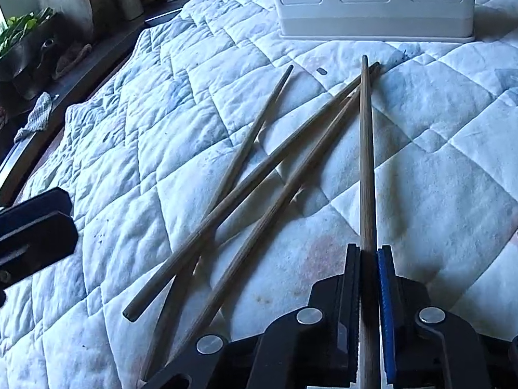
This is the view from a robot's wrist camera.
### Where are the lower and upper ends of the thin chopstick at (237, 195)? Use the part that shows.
(127, 319) and (360, 79)

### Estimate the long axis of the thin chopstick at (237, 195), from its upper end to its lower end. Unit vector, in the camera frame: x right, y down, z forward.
x=-0.66, y=0.68, z=-0.31

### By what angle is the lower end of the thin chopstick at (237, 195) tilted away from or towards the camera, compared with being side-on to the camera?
Towards by 20 degrees.

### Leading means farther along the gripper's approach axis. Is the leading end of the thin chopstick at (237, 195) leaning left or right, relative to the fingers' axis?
Right.

